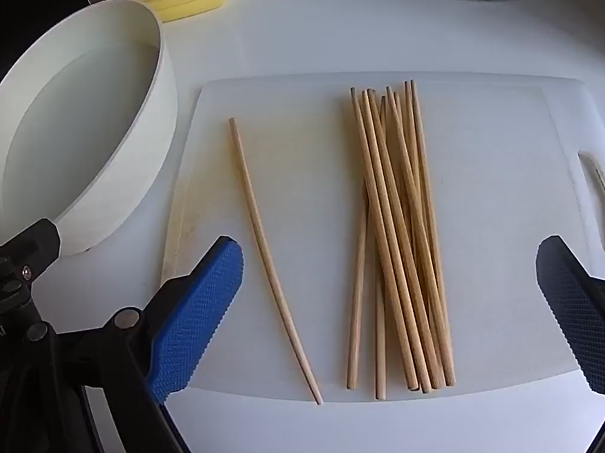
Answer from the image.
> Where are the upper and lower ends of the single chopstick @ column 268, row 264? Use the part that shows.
column 232, row 117 and column 321, row 404
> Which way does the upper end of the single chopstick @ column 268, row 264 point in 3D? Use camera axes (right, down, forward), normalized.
(-0.29, -0.89, 0.35)
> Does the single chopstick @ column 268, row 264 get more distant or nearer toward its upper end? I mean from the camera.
more distant
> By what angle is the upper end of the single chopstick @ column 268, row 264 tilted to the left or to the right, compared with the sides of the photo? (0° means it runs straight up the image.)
17° left
